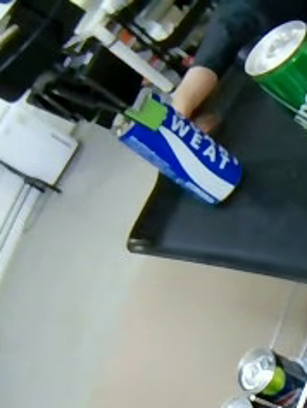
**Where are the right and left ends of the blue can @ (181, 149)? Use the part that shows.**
(235, 188) and (127, 110)

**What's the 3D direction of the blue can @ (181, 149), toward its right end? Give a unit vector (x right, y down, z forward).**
[0.75, 0.46, 0.48]

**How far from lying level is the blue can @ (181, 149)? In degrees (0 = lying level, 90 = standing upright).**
89 deg

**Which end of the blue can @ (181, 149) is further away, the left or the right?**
the right end

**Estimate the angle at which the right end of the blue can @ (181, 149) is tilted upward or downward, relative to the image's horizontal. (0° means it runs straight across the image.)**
downward by 36 deg

